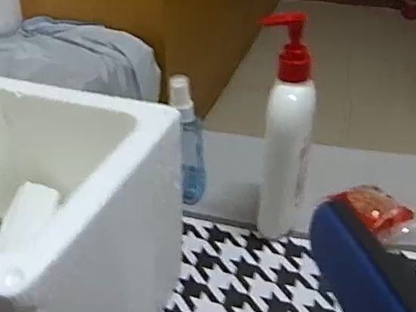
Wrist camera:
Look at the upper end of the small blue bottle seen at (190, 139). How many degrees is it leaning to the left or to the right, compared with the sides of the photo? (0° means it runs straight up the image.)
to the left by 8 deg
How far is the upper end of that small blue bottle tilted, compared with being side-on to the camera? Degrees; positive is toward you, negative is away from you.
30
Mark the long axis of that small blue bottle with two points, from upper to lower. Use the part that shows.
(180, 74) and (198, 204)
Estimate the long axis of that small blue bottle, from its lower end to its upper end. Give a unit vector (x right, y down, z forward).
(-0.10, -0.84, -0.53)
